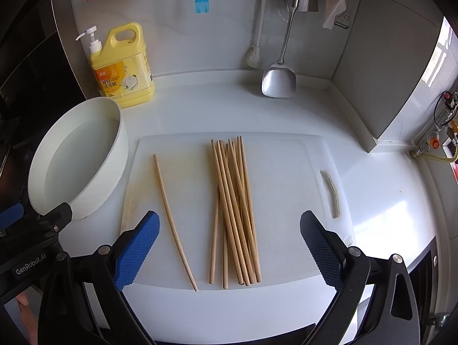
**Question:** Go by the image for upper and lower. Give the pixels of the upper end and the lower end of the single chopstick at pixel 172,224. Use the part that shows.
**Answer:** 154,154 and 197,291

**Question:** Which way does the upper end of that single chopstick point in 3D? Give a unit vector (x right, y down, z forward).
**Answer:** (-0.38, -0.82, 0.43)

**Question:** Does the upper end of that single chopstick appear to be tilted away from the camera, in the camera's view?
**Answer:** Yes.

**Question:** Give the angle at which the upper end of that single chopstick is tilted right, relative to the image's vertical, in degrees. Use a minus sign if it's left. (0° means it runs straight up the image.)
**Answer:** -17

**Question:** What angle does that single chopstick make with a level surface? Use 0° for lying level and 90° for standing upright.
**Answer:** 0 degrees.

